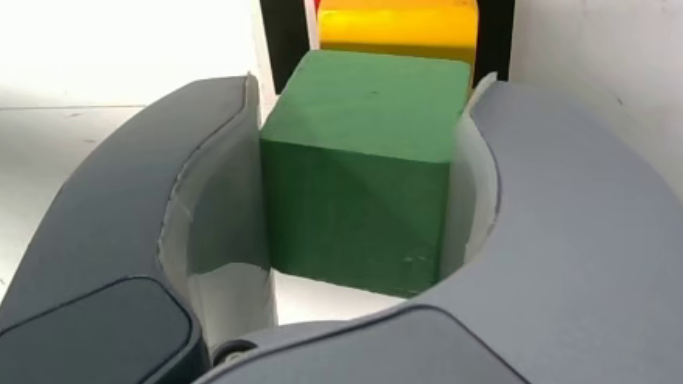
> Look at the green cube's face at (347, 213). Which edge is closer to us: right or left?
The right edge
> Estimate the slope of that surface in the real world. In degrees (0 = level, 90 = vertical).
11 degrees
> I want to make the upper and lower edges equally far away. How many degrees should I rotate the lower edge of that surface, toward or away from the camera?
Turn it toward the camera by 34 degrees
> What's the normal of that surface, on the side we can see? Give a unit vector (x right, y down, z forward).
x=-0.18, y=0.52, z=-0.83
